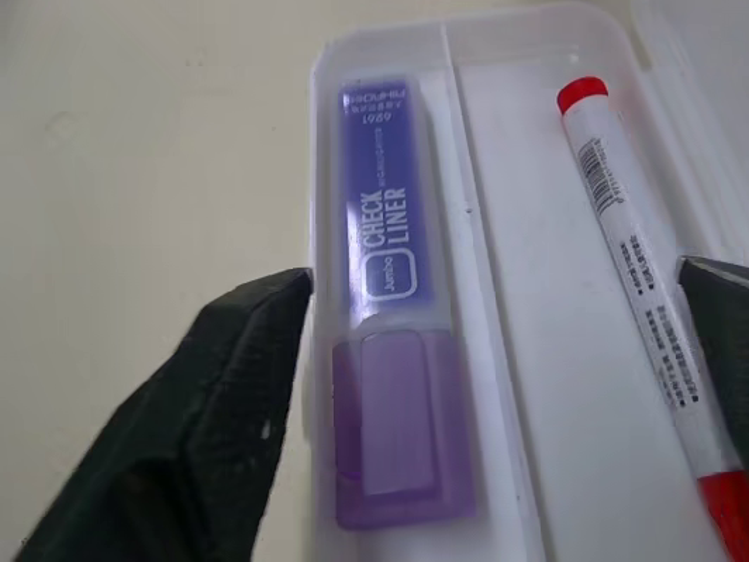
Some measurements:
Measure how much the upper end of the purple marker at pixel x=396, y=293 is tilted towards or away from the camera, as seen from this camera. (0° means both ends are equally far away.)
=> away from the camera by 25 degrees
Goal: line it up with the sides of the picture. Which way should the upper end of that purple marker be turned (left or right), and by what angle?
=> turn it right by 3 degrees
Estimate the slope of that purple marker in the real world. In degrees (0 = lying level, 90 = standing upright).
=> 3 degrees
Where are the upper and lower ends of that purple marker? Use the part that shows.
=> x=384, y=81 and x=409, y=524
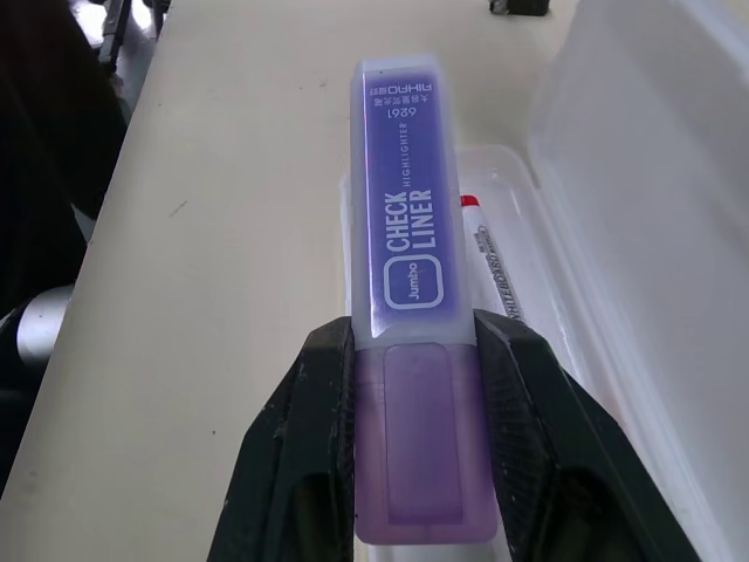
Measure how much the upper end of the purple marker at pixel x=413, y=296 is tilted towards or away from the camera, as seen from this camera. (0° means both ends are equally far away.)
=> away from the camera by 25 degrees
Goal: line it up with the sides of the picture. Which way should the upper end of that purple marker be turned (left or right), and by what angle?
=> turn it right by 4 degrees
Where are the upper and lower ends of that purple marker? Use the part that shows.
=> x=398, y=58 and x=427, y=543
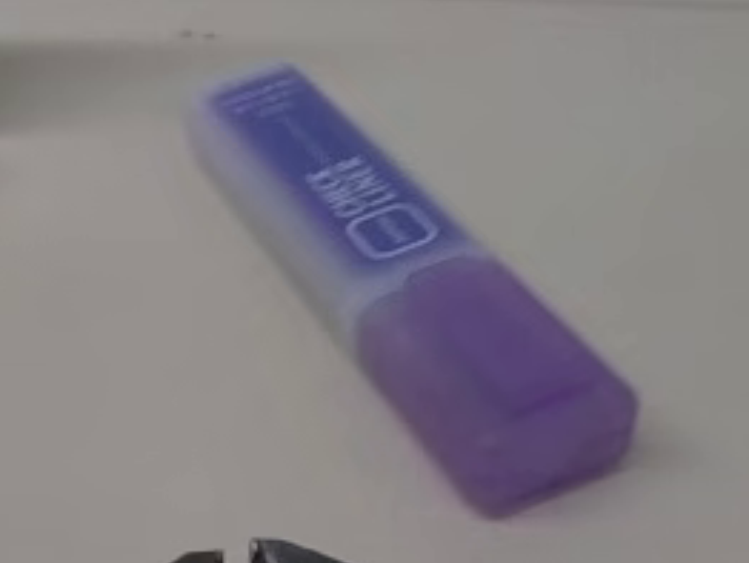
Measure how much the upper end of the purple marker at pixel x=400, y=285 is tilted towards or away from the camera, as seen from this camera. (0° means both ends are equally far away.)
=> away from the camera by 45 degrees
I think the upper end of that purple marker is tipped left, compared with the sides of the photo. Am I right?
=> yes
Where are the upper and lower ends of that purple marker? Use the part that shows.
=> x=225, y=75 and x=576, y=498
